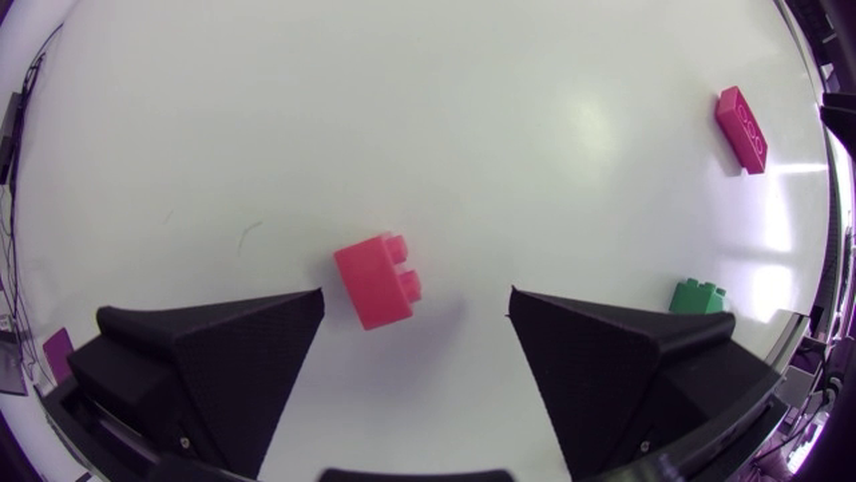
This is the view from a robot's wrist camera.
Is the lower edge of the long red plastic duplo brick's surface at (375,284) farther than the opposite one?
yes

